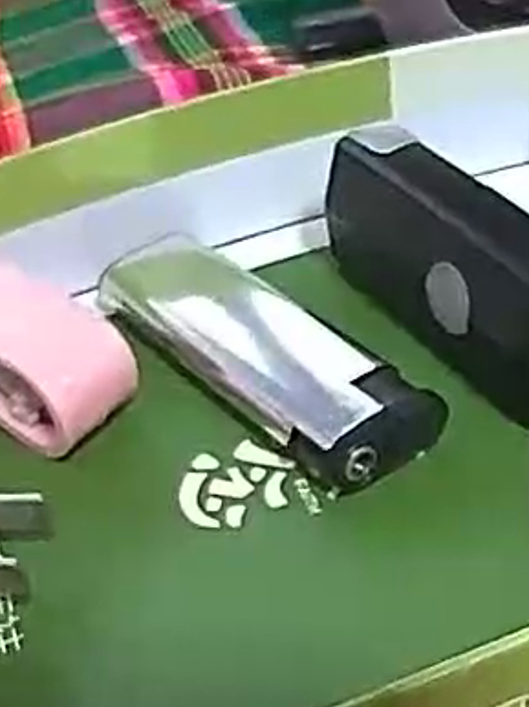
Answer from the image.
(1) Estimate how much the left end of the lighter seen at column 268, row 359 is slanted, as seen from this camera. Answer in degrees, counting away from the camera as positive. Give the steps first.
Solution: Ends: left column 124, row 246; right column 412, row 473
Axis, right to left (right, down, forward): (-0.57, -0.44, 0.70)
Result: 45
